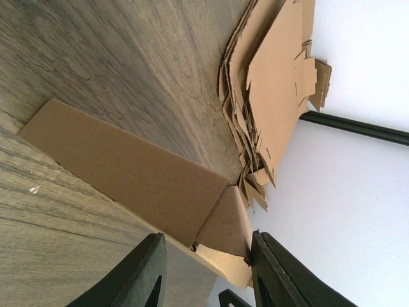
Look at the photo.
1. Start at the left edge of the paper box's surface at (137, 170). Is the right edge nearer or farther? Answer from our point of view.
nearer
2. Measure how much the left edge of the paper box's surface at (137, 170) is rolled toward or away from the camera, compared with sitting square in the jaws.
away by 12 deg
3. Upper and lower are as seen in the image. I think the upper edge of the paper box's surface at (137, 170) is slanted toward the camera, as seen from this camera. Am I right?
no
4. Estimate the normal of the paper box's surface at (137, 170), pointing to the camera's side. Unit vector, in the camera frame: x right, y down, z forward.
[-0.23, -0.50, -0.84]
